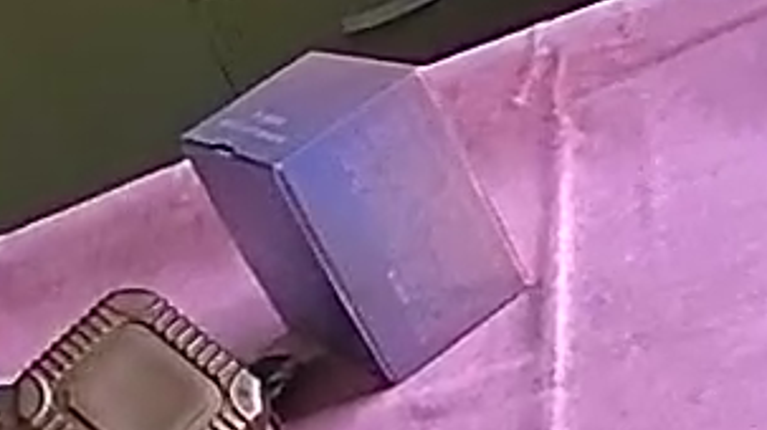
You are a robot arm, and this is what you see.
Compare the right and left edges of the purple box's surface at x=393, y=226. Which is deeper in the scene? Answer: Right
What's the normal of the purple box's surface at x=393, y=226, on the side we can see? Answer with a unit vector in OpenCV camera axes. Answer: x=0.45, y=0.10, z=-0.89
